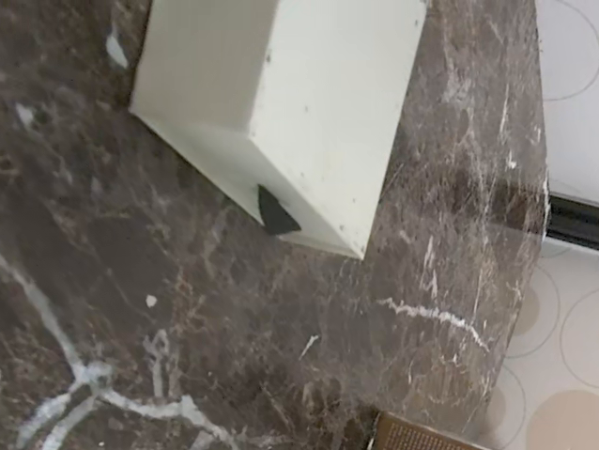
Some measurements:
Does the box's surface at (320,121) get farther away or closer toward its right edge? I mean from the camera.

farther away

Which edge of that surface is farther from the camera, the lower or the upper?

lower

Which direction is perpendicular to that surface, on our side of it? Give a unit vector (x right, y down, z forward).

[0.85, 0.15, -0.51]

